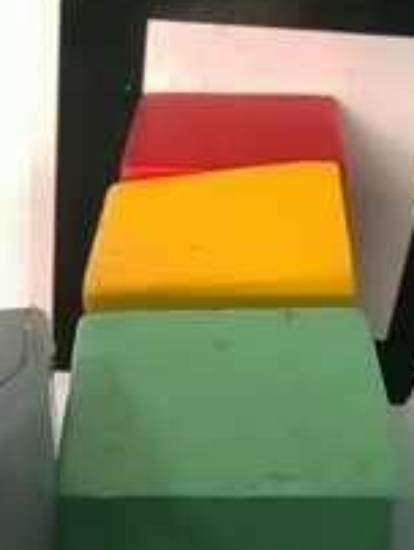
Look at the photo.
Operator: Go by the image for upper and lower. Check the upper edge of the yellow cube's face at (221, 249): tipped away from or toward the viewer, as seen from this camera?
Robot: Away
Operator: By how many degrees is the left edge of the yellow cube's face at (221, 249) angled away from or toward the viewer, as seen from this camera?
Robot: Away by 5°
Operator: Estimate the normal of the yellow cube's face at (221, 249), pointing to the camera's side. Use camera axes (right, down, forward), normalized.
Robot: (-0.05, -0.85, -0.52)
